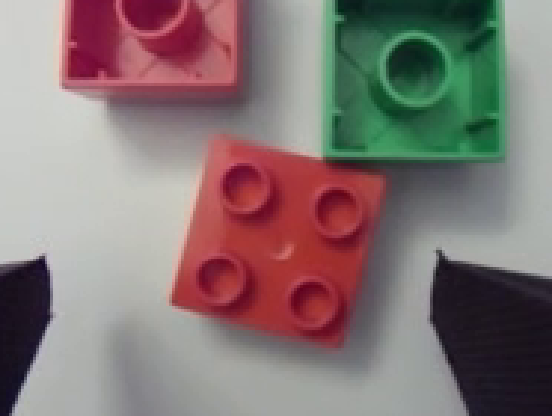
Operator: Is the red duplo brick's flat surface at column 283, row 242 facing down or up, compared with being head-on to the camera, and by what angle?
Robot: Down by 7°
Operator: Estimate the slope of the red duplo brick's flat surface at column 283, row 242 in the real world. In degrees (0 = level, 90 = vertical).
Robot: 3°
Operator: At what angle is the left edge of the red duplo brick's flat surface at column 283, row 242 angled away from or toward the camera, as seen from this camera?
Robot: Toward the camera by 2°
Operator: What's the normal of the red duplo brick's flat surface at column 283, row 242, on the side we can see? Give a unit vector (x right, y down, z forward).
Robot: [0.02, 0.06, -1.00]
